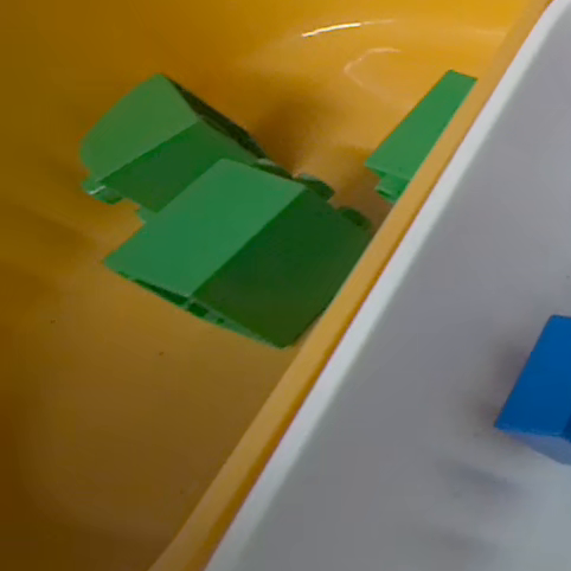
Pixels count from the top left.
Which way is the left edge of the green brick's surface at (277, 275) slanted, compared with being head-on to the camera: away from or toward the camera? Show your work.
Normal (right, down, forward): [0.53, 0.35, -0.77]
Result: Toward.
